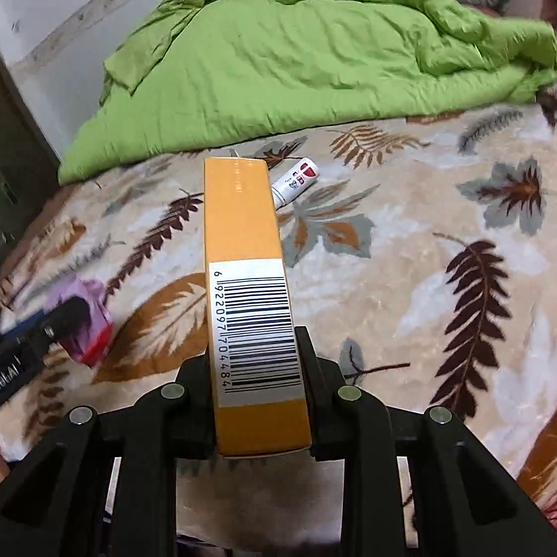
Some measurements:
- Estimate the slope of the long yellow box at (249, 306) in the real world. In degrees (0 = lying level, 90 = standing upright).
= 18°
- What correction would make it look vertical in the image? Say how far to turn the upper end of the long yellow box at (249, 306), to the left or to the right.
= turn it 5° right
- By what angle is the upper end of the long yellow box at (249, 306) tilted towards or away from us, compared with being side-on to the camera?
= 26° away
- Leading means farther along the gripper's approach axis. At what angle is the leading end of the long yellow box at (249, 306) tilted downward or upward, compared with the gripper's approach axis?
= 46° up
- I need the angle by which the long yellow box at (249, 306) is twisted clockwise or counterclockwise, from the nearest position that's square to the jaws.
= 7° CCW
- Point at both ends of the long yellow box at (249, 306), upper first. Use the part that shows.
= (236, 154) and (263, 455)
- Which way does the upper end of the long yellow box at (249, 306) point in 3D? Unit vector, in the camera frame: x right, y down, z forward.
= [-0.13, -0.90, 0.41]
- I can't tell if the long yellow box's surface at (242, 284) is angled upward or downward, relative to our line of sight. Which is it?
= up
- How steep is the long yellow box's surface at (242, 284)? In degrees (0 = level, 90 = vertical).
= 25°
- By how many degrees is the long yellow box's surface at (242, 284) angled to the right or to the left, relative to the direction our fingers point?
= 1° right
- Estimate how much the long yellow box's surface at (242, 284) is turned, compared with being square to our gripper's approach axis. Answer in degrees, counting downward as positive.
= -45
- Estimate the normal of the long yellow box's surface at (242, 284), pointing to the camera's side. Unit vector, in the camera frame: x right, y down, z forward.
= [0.08, -0.43, -0.90]
